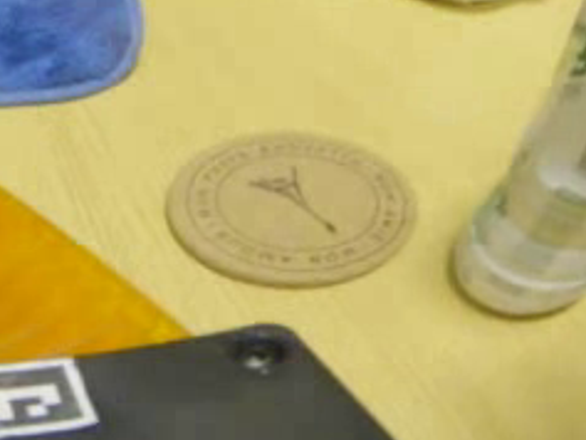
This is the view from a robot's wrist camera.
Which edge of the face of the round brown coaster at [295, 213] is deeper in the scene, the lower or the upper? upper
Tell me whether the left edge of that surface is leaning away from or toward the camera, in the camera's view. toward
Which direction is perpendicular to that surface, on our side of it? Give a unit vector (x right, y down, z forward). (0.19, -0.70, -0.69)
